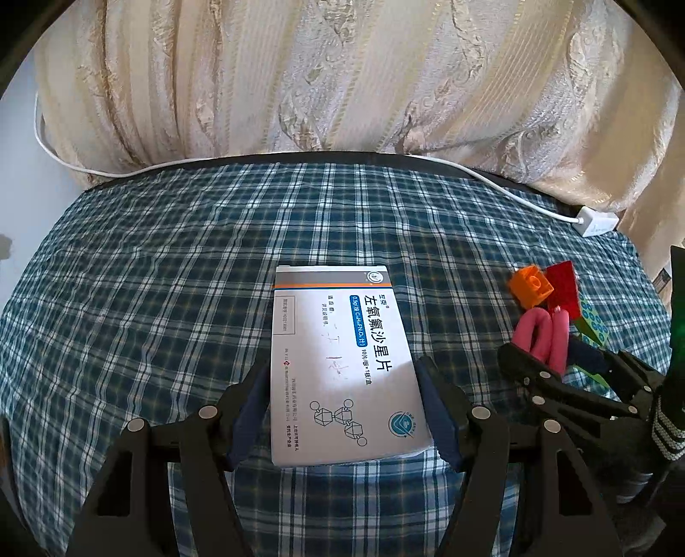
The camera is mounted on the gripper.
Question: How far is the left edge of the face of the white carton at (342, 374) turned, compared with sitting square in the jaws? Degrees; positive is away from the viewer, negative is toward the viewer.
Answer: -6

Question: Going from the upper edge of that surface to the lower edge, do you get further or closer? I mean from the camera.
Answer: Closer.

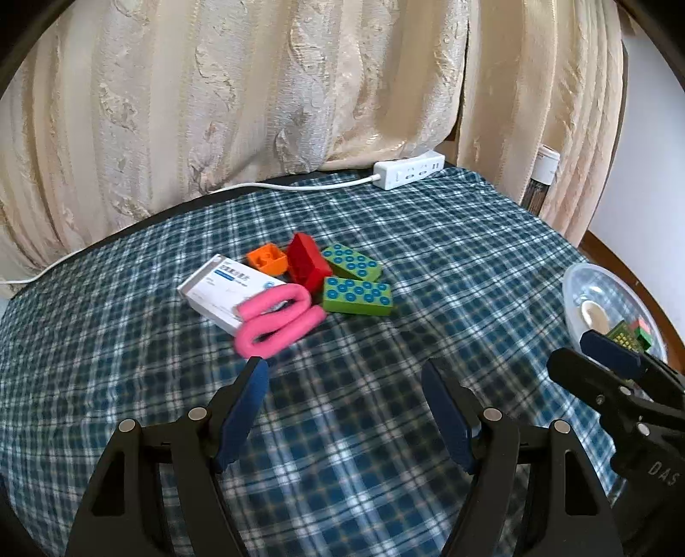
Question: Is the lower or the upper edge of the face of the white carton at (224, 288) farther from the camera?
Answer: The upper edge.

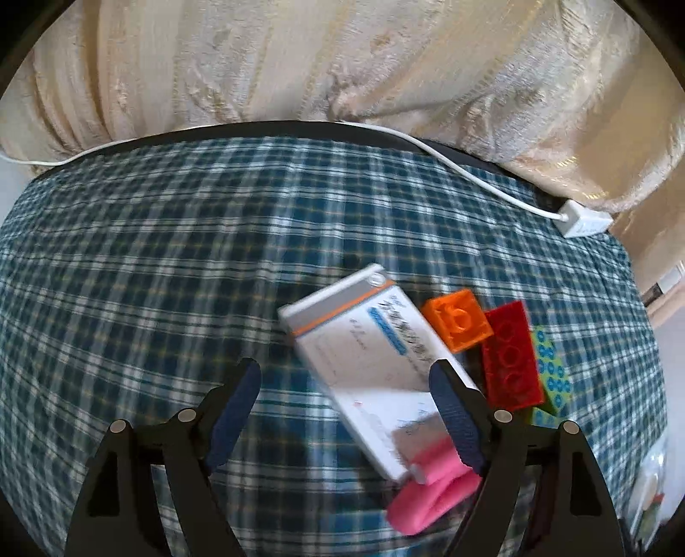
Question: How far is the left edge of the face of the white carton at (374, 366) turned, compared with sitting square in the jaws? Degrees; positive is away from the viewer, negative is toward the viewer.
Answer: -6

